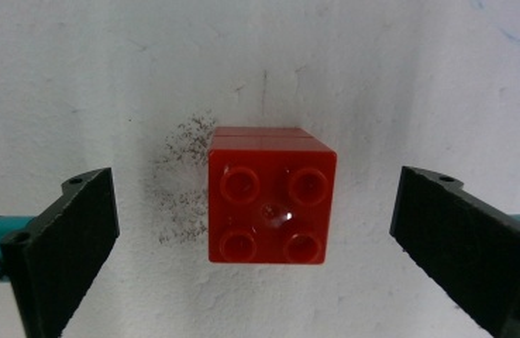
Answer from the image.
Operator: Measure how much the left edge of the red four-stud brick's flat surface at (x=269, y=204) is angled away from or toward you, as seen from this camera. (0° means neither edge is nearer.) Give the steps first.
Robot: Normal (right, down, forward): [0.09, 0.24, -0.97]
Result: toward by 7°
